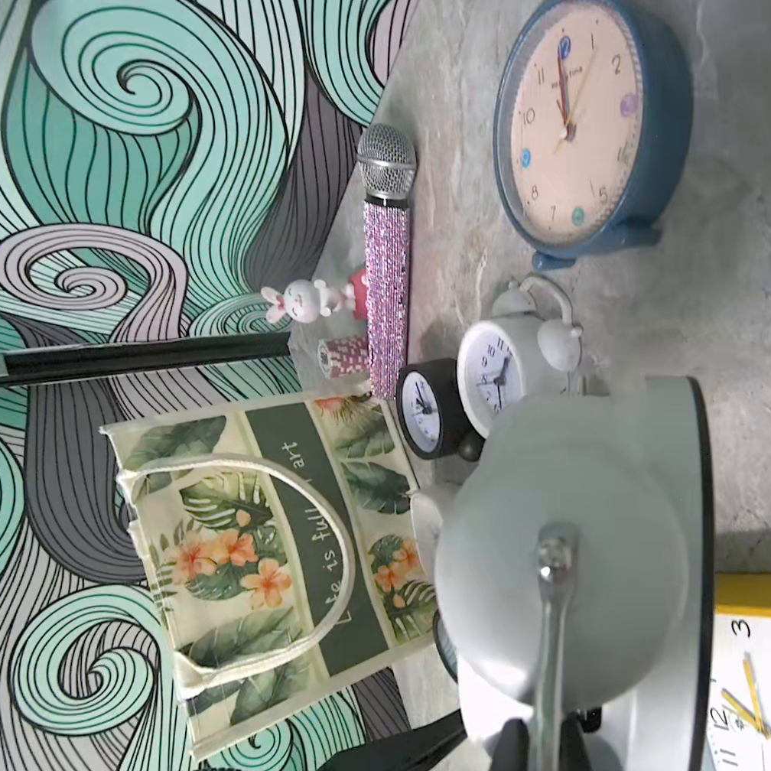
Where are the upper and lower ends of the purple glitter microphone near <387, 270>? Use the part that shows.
<388, 125> and <387, 397>
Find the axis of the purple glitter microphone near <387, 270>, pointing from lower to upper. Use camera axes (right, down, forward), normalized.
(0.01, -0.88, -0.48)
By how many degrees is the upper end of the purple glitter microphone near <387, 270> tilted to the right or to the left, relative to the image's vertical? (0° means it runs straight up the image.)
0 degrees
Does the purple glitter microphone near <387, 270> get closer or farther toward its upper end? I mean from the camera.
closer
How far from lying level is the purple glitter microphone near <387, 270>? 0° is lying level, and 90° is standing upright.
5 degrees
